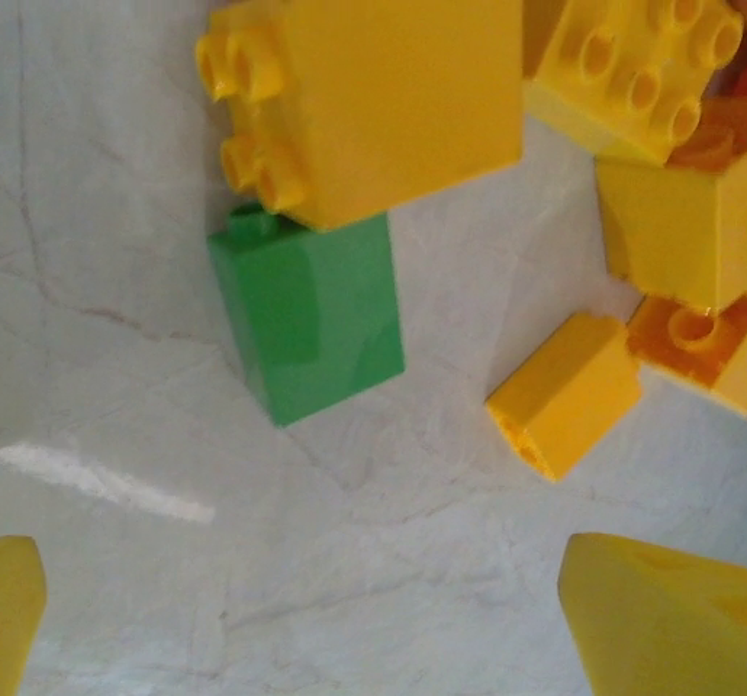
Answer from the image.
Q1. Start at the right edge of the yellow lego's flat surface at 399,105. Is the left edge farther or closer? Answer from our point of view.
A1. closer

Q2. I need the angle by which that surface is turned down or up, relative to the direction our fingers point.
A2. 0 degrees

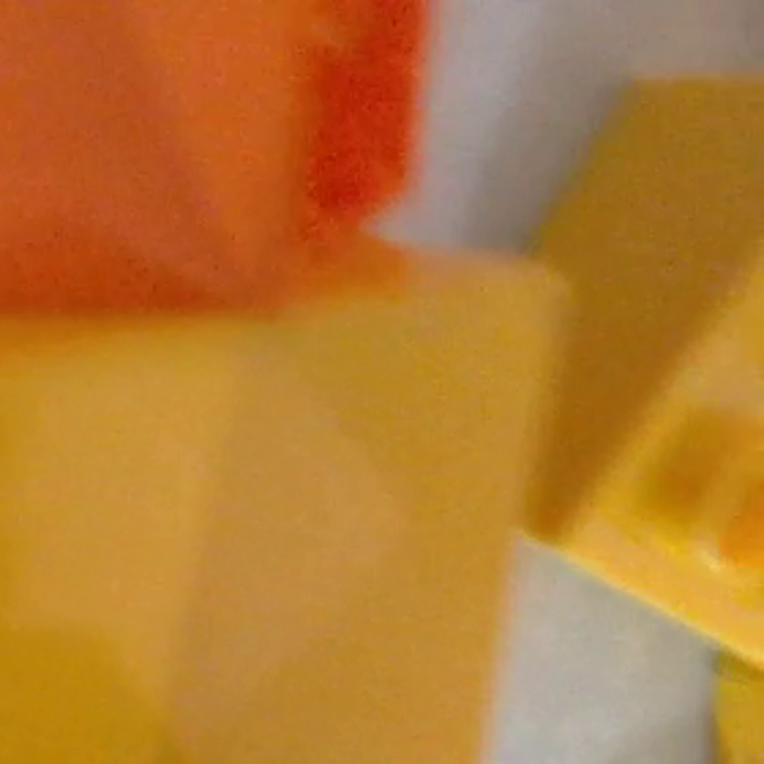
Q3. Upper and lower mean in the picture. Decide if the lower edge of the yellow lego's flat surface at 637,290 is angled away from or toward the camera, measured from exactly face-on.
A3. toward

